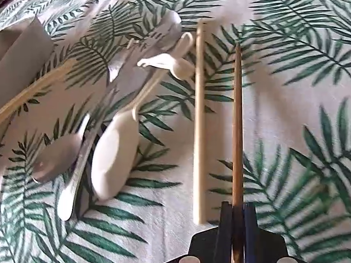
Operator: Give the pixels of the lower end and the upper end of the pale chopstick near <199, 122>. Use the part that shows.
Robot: <200, 224> and <201, 21>
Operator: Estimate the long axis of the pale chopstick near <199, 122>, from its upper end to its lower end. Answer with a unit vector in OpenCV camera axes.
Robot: x=-0.05, y=0.83, z=-0.55
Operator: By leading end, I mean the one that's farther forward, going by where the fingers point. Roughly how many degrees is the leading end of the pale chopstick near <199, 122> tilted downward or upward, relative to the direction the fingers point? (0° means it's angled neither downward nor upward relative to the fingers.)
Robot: Up by 45°.
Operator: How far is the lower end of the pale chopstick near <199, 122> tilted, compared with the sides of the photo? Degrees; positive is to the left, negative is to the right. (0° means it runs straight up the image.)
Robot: 0
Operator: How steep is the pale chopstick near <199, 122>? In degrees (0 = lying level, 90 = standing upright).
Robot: 1°.
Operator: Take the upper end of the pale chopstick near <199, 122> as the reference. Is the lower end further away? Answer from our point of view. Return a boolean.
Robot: False
